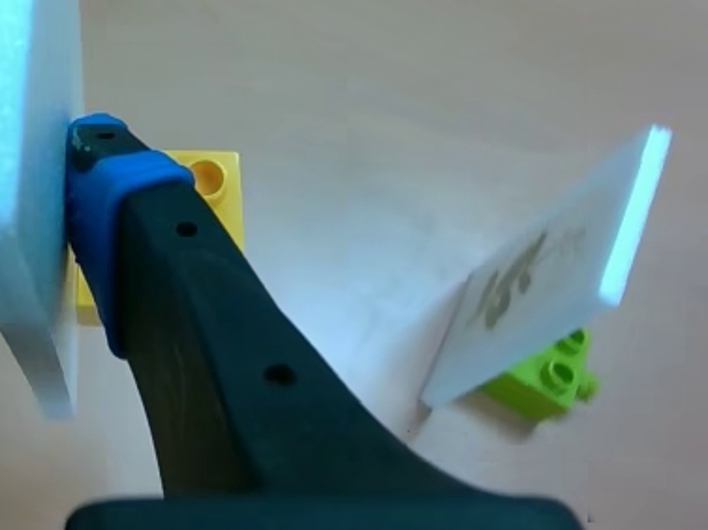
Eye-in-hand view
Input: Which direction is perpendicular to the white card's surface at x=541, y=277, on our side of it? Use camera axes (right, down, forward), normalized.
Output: [-0.85, -0.52, -0.11]
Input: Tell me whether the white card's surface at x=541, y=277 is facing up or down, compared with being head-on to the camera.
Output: up
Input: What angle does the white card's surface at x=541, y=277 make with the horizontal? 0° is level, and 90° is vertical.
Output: 88°
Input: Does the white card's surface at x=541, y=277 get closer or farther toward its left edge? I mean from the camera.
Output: farther
